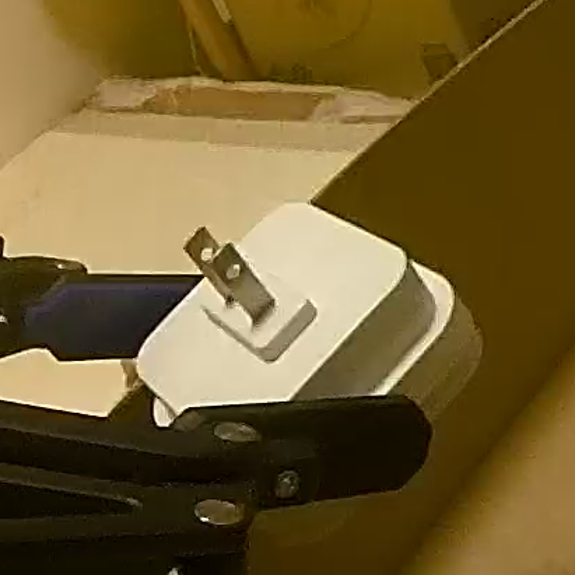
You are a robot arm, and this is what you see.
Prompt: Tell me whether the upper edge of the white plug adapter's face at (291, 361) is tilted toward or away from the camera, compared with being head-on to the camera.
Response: away

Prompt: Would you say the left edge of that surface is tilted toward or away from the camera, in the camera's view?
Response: away

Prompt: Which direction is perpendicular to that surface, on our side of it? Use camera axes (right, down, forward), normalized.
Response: (-0.49, -0.65, -0.58)

